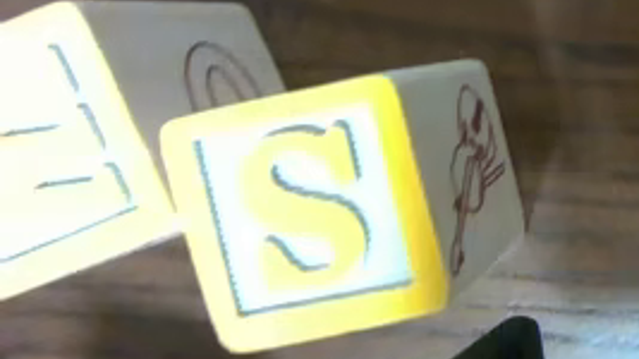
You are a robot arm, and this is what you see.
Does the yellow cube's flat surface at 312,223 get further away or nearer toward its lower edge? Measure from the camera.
Further away.

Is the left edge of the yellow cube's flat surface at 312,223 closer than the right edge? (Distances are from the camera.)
Nope.

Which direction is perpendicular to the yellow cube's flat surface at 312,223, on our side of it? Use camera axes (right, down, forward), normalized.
[-0.50, 0.19, -0.84]

